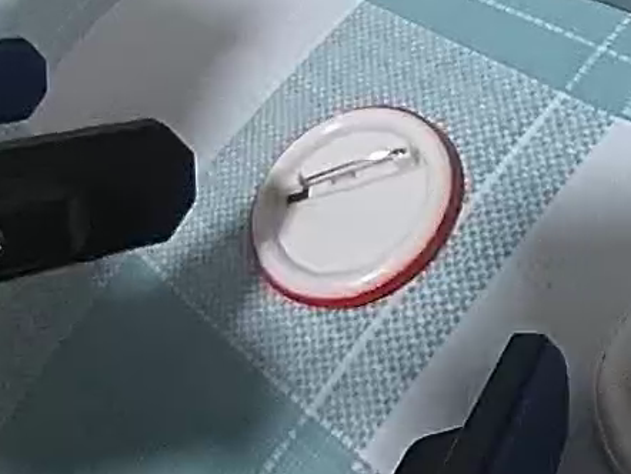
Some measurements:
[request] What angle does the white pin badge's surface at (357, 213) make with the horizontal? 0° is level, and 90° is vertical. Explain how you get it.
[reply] Normal (right, down, forward): x=-0.44, y=-0.49, z=-0.75
Up: x=-0.44, y=-0.49, z=-0.75
Result: 0°
